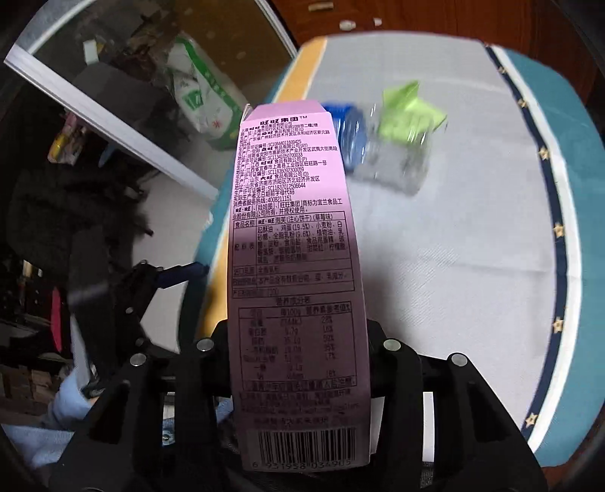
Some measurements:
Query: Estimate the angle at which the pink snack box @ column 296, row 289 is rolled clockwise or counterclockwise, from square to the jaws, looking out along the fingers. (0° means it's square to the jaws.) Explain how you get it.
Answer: Ends: upper column 288, row 101; lower column 306, row 473
Axis, lower to upper (right, down, forward): [-0.06, -0.93, 0.35]
Fingers: [-0.01, -0.26, 0.97]
Result: counterclockwise by 4 degrees
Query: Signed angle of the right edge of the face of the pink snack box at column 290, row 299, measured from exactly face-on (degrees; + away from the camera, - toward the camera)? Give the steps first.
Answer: Normal (right, down, forward): [-0.04, -0.35, -0.94]
Result: -5
